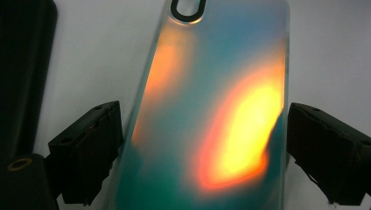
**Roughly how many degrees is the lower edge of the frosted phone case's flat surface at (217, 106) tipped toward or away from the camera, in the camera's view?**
21 deg toward

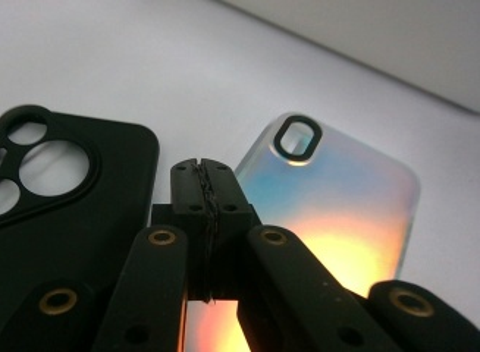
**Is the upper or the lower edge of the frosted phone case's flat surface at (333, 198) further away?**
upper

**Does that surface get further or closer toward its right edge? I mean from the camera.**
further

